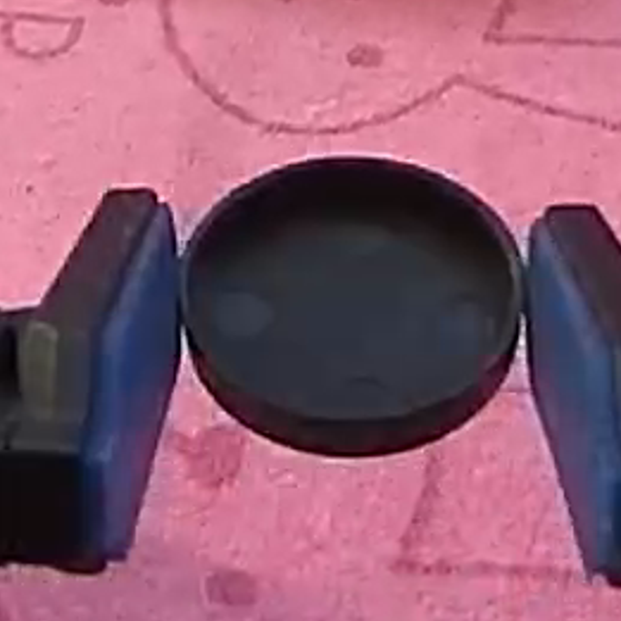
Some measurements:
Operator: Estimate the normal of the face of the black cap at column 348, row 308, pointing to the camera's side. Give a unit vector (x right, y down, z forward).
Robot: x=-0.08, y=-0.57, z=-0.82
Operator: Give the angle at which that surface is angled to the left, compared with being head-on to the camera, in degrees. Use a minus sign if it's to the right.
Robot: 4
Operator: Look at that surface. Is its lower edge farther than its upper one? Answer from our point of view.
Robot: no
